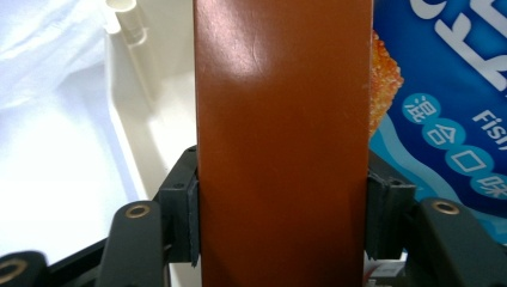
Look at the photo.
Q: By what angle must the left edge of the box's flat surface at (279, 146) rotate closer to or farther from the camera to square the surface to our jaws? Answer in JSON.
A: {"turn": "closer", "degrees": 1}
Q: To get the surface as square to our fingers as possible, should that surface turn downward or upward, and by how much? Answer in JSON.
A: {"turn": "down", "degrees": 12}
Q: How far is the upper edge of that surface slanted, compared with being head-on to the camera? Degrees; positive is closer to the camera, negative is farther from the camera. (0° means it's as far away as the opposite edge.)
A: 6
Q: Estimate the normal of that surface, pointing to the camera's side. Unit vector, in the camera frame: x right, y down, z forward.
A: (-0.01, 0.10, -1.00)
